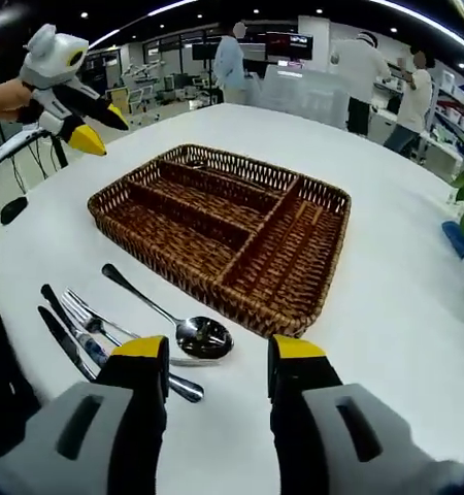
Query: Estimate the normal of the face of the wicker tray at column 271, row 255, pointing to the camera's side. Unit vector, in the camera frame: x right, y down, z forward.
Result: x=0.03, y=-0.66, z=-0.75
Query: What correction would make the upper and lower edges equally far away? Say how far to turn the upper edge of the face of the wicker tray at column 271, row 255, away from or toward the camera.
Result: turn it 40 deg toward the camera
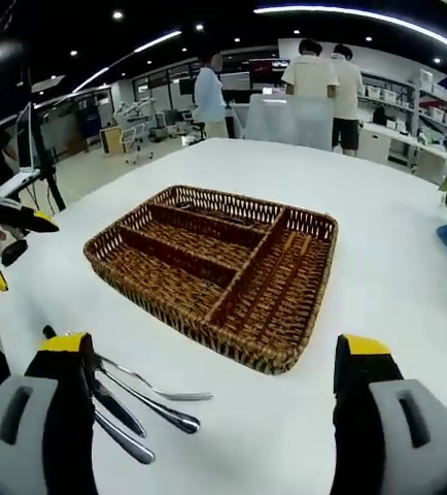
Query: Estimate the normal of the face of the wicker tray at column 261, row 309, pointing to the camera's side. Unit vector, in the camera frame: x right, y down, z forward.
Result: x=-0.07, y=-0.76, z=-0.65
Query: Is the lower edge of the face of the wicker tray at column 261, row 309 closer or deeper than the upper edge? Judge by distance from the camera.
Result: closer
